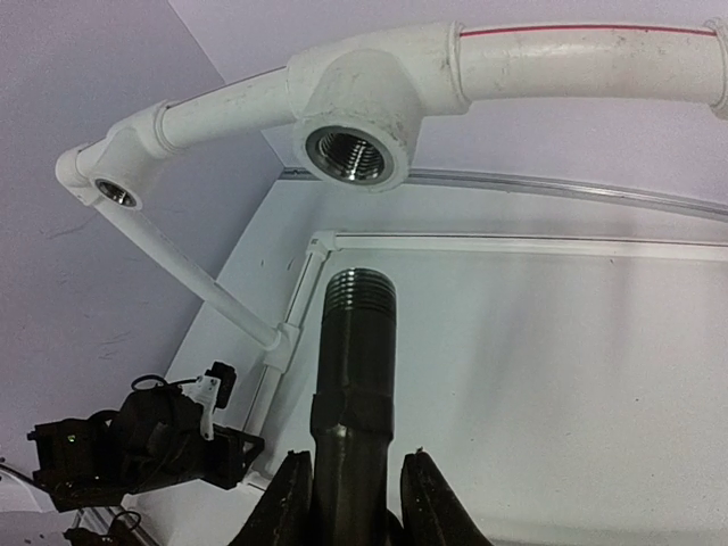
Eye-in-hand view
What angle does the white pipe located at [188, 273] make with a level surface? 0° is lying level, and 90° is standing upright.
85 degrees.

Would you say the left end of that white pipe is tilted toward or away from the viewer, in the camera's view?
Toward.

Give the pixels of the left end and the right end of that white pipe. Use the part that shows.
[102, 196] and [277, 344]

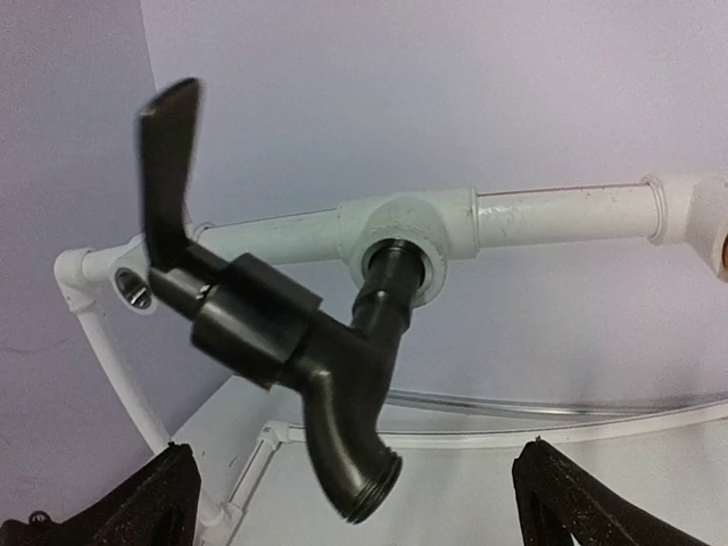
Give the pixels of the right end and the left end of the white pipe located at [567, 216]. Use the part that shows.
[658, 209] and [477, 224]

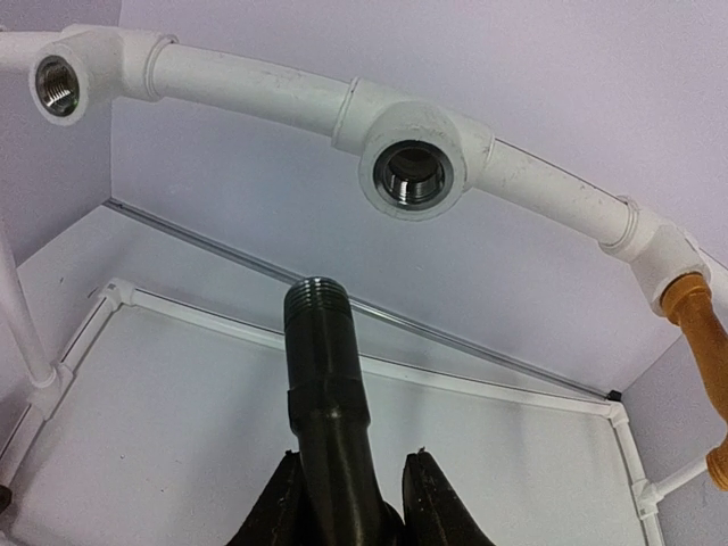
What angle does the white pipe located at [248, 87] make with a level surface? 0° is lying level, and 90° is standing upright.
1 degree.

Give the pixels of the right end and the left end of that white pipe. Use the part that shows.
[340, 112] and [153, 67]

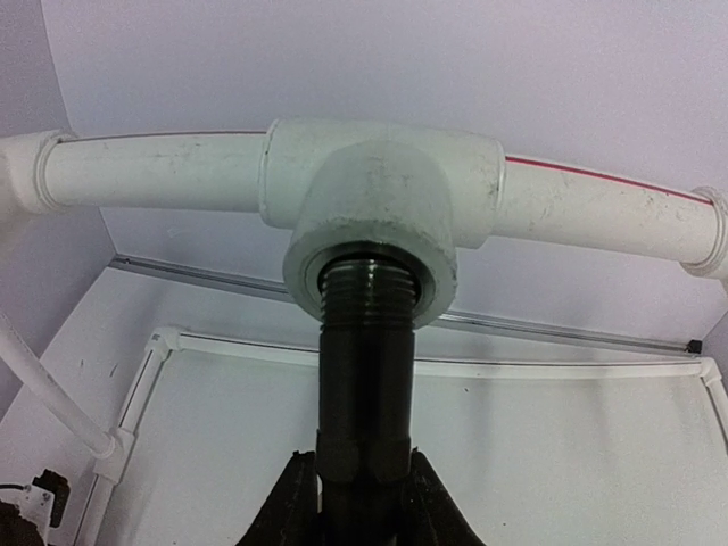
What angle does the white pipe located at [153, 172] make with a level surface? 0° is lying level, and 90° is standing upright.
1 degree.

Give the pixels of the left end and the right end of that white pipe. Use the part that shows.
[44, 171] and [261, 178]

